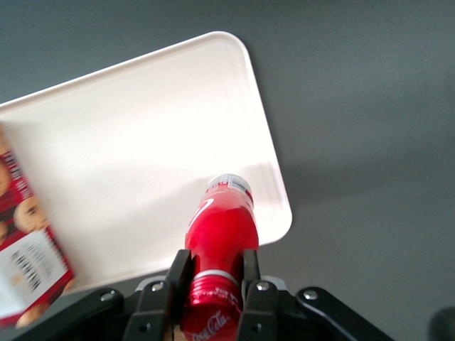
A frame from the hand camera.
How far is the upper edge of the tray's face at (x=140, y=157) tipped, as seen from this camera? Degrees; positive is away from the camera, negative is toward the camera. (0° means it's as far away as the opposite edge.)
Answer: -11
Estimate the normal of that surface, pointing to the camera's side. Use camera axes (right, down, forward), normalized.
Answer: (-0.04, 0.23, -0.97)
